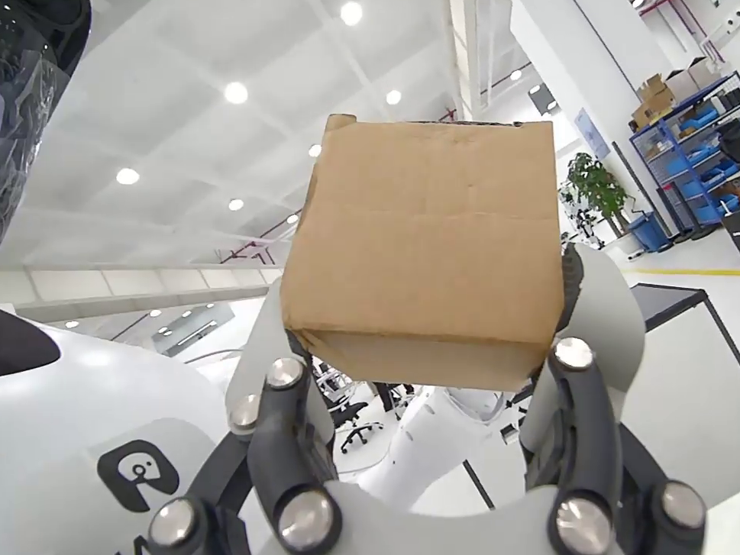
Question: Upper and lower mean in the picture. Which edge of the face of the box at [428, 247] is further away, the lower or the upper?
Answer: Upper.

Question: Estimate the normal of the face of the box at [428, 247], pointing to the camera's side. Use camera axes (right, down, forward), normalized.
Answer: (-0.22, -0.41, -0.88)

